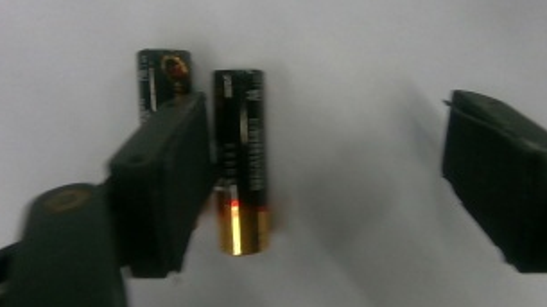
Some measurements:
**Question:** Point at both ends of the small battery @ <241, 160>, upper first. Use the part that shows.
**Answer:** <236, 70> and <246, 254>

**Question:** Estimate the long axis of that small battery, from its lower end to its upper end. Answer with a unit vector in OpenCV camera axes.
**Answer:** (-0.04, -0.98, -0.18)

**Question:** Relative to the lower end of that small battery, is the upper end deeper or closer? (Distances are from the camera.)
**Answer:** Closer

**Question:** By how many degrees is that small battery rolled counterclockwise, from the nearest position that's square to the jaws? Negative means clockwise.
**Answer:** 2

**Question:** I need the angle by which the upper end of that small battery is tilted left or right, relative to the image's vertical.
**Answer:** 3 degrees left

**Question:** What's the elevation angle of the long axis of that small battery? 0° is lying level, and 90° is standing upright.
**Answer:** 0 degrees

